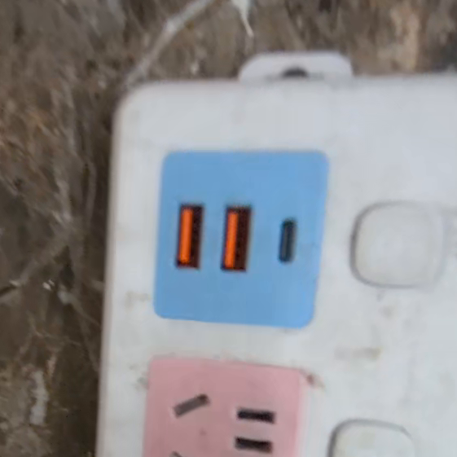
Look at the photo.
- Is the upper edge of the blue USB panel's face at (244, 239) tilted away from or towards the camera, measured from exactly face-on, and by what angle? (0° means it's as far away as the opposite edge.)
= away from the camera by 2 degrees
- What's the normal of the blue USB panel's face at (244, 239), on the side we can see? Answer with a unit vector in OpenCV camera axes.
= (-0.01, -0.05, -1.00)
